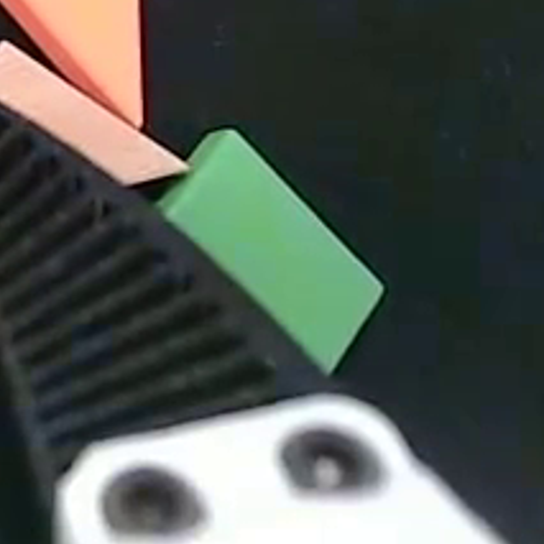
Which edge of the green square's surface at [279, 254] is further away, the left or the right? Right.
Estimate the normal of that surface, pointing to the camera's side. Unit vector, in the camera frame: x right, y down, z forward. x=0.51, y=-0.05, z=-0.86
